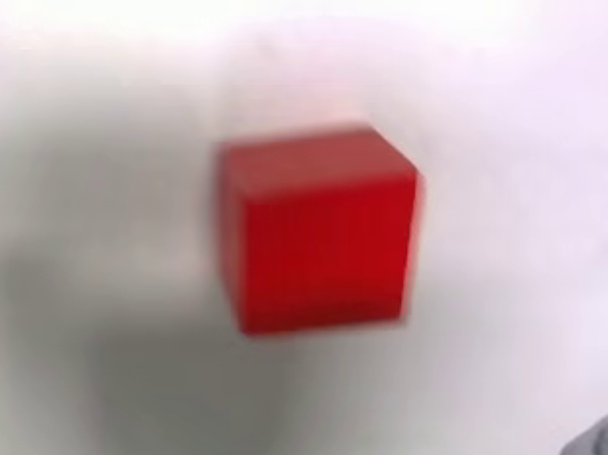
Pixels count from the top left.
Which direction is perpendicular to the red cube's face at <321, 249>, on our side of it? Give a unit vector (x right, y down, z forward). [0.27, 0.37, -0.89]
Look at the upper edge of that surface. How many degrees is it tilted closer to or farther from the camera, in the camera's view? Closer by 24°.
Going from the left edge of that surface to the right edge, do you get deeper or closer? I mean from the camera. Deeper.
